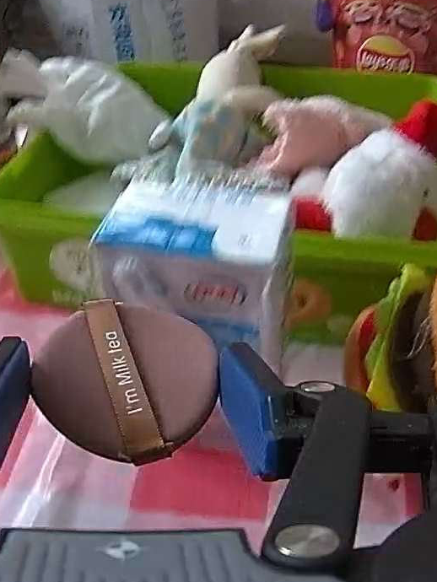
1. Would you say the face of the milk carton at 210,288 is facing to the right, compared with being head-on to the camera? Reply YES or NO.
NO
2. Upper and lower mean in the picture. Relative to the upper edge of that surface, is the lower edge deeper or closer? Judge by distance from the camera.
deeper
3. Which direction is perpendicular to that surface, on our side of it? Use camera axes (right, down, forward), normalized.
[-0.23, 0.62, -0.75]
